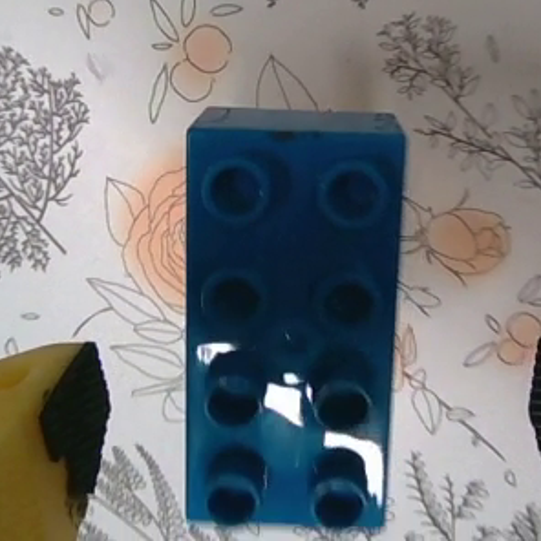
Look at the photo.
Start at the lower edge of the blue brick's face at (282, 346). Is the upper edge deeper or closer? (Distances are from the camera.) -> closer
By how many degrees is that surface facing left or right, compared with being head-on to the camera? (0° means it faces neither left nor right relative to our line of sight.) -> left by 4 deg
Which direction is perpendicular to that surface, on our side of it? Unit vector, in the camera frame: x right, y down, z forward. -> [-0.08, 0.41, -0.91]
